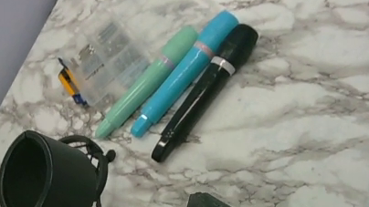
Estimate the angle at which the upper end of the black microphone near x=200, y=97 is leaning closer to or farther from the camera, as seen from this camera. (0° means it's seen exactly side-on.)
12 deg farther from the camera.
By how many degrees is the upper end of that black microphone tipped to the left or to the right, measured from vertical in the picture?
35 deg to the right.
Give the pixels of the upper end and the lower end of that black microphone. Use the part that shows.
x=250, y=26 and x=156, y=161
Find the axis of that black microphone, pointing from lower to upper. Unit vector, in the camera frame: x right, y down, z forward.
(0.55, -0.82, 0.16)
